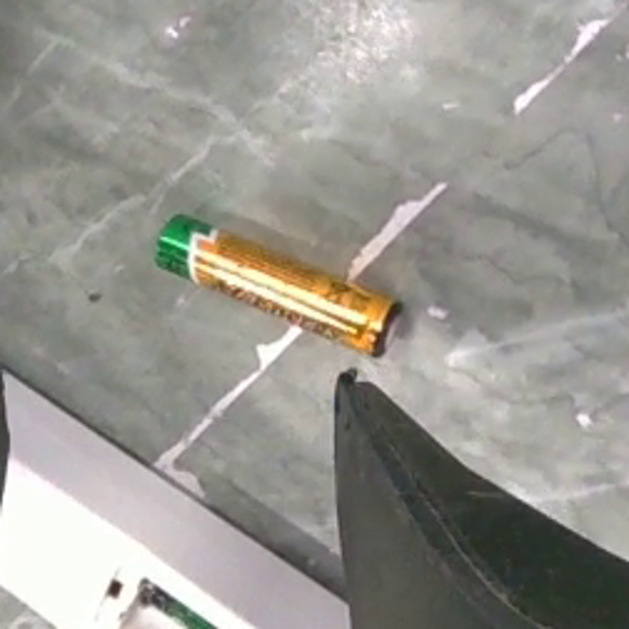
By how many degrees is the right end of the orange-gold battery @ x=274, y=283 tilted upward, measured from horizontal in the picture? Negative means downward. -23
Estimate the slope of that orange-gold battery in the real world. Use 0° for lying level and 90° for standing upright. 1 degree
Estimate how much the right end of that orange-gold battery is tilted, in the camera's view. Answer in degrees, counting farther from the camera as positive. -16
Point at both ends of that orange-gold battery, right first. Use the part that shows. x=390, y=332 and x=160, y=235
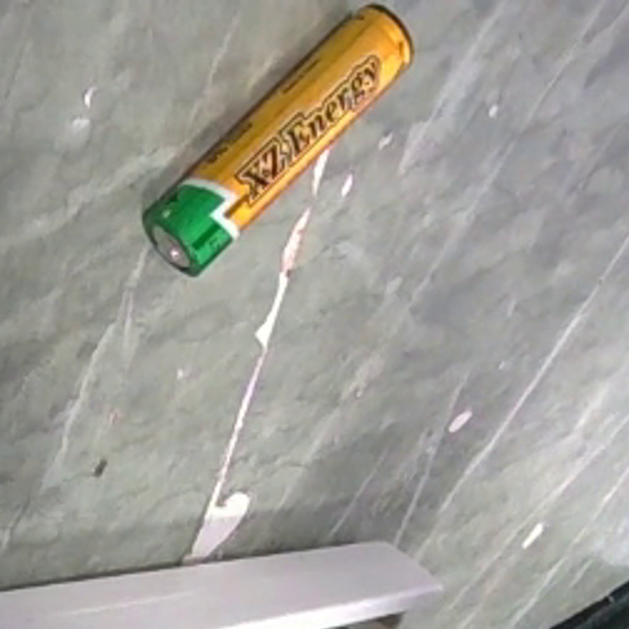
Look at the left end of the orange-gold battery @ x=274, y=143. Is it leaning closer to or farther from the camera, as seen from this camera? Closer to the camera
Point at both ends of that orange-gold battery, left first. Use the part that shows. x=158, y=251 and x=402, y=24
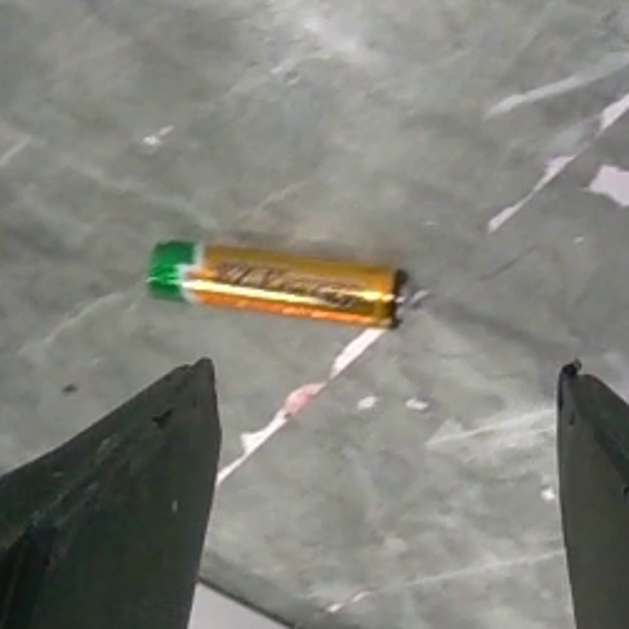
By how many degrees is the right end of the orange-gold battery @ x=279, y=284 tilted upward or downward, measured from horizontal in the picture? Downward by 7 degrees
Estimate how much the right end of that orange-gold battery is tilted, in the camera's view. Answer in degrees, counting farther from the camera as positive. -17
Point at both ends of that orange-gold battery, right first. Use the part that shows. x=403, y=300 and x=151, y=268
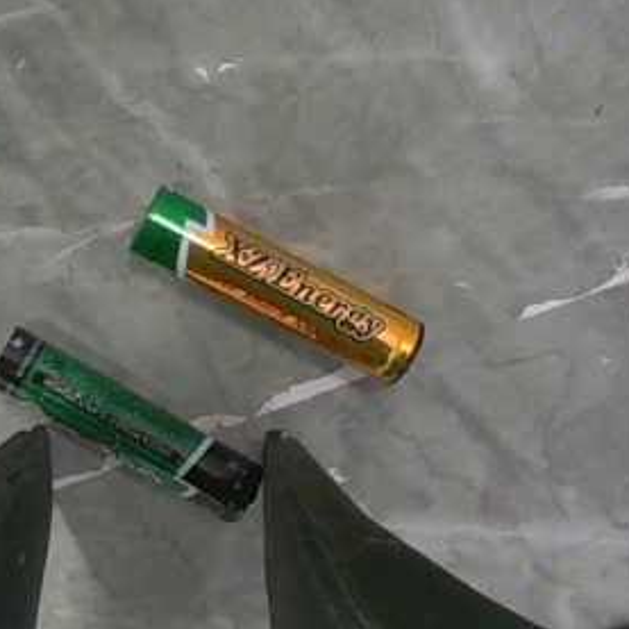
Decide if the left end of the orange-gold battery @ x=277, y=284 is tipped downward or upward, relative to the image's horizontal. Upward
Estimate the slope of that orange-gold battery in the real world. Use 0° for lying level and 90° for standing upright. 0 degrees
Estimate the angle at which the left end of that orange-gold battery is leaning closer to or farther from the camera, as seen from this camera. Closer to the camera by 8 degrees
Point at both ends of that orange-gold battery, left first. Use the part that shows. x=141, y=214 and x=414, y=356
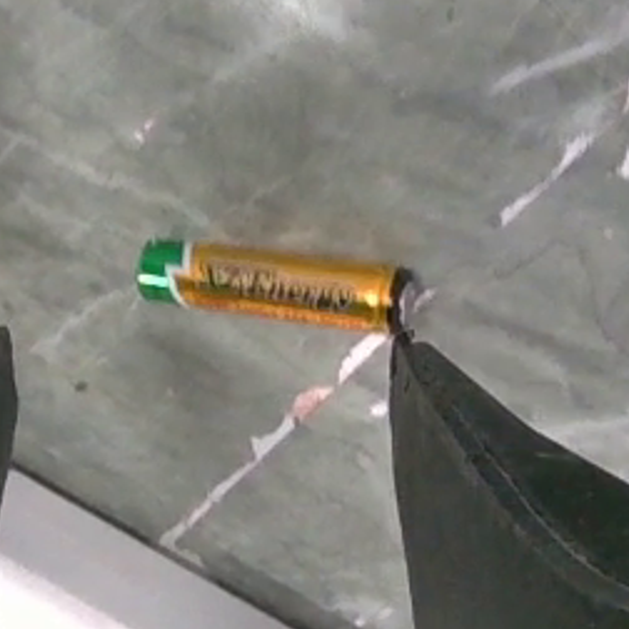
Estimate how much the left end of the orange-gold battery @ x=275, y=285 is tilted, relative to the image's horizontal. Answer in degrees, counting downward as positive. -7
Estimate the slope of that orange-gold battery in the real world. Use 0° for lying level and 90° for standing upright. 1 degree
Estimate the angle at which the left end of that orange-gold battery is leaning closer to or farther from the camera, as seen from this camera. Farther from the camera by 22 degrees
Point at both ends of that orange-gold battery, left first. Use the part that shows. x=139, y=268 and x=414, y=302
